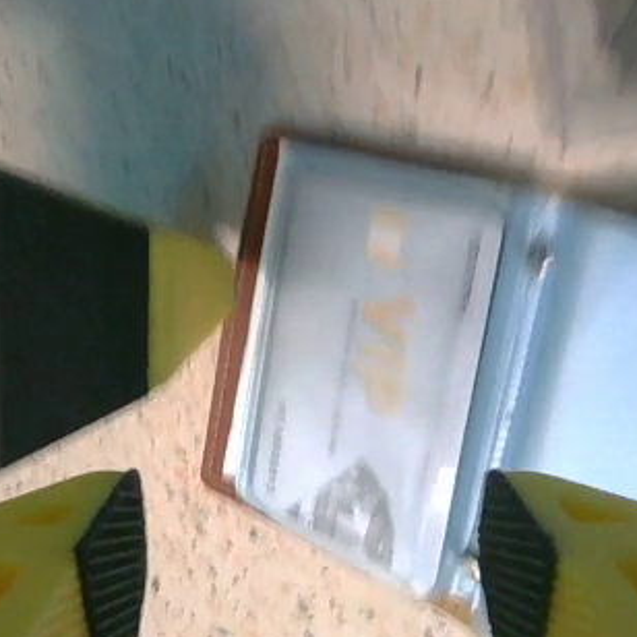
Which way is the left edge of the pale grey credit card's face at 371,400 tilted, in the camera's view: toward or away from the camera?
away
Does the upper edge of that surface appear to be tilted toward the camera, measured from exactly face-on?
yes
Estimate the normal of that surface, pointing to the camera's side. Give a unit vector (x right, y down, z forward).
(-0.59, 0.16, -0.79)
